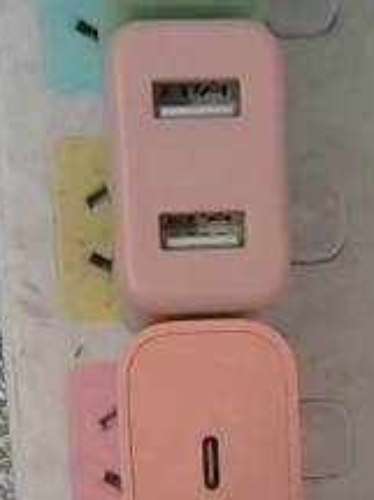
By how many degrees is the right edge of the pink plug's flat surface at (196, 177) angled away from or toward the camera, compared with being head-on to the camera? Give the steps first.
Normal (right, down, forward): [0.04, -0.16, -0.99]
Result: 3 degrees away.

